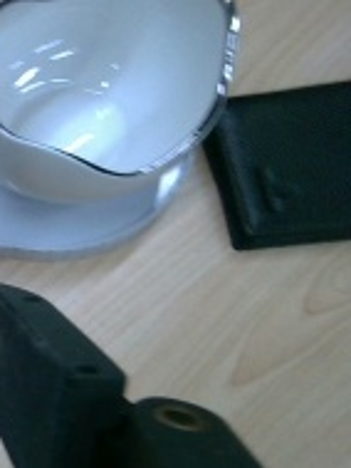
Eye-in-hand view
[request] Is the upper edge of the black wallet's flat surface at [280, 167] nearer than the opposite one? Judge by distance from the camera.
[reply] no
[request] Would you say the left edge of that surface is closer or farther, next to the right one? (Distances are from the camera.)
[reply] closer
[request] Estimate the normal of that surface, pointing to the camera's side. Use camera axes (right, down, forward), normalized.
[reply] [0.30, -0.40, -0.87]
